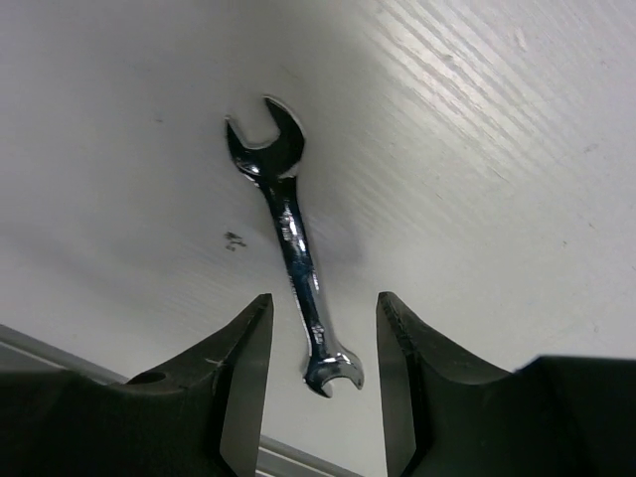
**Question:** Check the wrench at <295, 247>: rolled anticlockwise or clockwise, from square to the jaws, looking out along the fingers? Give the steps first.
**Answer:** Ends: upper <254, 99>; lower <336, 395>
Axis, lower to upper (right, down, forward): [-0.20, -0.84, -0.51]
Fingers: [0.00, -0.74, 0.67]
Result: anticlockwise

